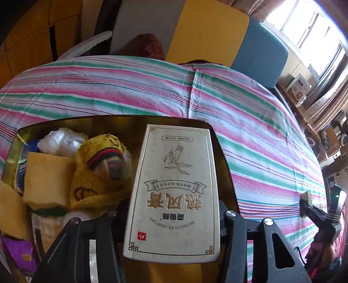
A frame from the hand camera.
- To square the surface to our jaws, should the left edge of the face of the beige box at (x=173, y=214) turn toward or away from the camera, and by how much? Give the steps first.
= Normal (right, down, forward): x=0.03, y=-0.68, z=-0.73
Line between the fingertips: x=1.00, y=0.01, z=0.03
Result: 0 degrees
